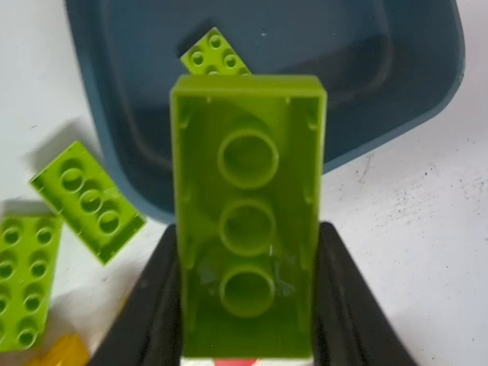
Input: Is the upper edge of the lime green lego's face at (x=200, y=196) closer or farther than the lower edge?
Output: Closer
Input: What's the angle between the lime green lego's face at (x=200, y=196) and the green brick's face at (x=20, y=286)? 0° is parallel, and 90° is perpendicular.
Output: 22°
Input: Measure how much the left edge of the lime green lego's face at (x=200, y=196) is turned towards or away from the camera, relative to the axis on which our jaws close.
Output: 0°
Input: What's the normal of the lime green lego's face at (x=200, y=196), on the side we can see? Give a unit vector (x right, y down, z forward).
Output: [-0.01, 0.43, -0.90]
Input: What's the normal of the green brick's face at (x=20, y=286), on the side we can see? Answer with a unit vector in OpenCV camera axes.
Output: [0.32, 0.23, -0.92]
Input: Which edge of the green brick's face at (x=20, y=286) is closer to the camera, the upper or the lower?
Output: Upper
